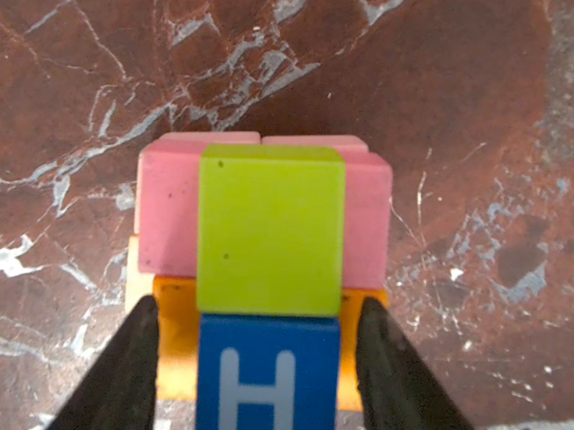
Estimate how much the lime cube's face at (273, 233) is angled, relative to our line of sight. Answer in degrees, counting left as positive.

-2

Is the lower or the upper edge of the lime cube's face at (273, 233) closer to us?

the upper edge

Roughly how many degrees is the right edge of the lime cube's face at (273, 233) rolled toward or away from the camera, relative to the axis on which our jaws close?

toward the camera by 1°

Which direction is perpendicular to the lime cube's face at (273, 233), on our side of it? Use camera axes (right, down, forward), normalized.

[0.07, 0.34, -0.94]

